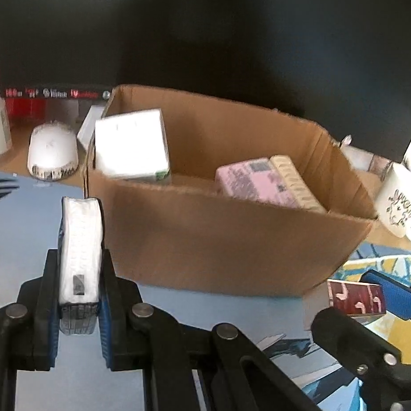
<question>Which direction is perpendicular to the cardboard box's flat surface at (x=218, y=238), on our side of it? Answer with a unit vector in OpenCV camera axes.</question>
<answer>x=0.05, y=0.70, z=-0.71</answer>
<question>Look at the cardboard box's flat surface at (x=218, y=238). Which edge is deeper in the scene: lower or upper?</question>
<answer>the lower edge</answer>
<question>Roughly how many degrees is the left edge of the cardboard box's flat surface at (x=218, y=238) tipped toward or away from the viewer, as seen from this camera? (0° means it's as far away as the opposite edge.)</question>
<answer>toward the viewer by 6°</answer>
